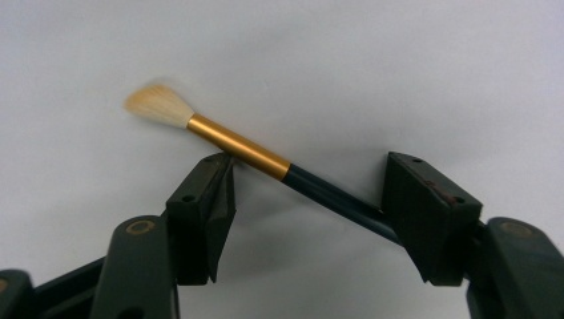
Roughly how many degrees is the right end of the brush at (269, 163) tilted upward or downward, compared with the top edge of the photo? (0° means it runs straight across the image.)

down by 28 degrees

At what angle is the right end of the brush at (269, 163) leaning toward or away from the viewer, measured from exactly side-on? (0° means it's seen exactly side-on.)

away by 6 degrees

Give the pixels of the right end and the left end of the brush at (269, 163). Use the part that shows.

(402, 234) and (132, 90)

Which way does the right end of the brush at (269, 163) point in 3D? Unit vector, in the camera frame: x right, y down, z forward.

[0.87, 0.47, 0.11]

